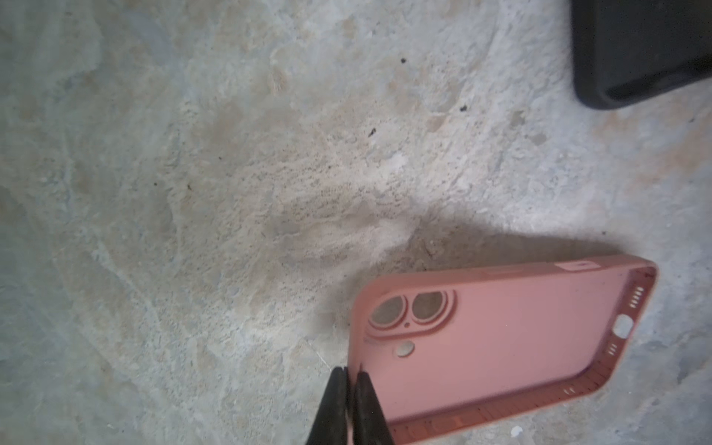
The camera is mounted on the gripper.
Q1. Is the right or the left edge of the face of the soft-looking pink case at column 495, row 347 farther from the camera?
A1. right

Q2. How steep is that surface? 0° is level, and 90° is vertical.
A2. 14°

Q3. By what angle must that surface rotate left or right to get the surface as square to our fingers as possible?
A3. turn it left by 12°

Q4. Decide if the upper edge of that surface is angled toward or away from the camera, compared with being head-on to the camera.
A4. toward

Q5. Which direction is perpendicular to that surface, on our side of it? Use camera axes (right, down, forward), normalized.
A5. [0.26, 0.25, -0.93]

